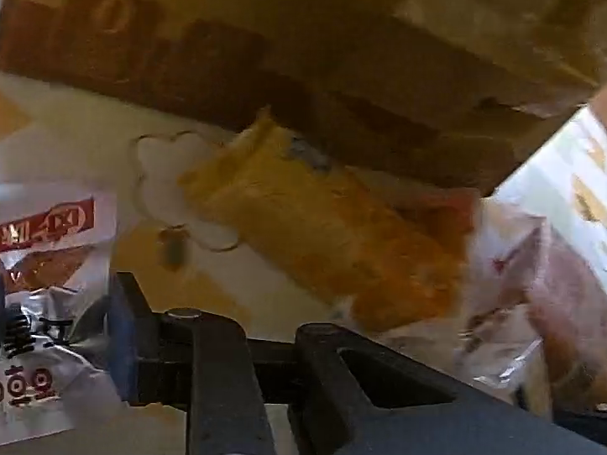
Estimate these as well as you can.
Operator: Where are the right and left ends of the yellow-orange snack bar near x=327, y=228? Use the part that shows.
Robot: x=446, y=317 and x=204, y=140
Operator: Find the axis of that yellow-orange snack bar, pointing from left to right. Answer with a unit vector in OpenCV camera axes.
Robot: [0.80, 0.57, 0.16]
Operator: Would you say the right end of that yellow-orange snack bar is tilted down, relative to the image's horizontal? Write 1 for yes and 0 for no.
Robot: 1
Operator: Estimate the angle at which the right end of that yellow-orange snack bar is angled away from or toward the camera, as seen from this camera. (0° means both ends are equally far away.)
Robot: away by 12°
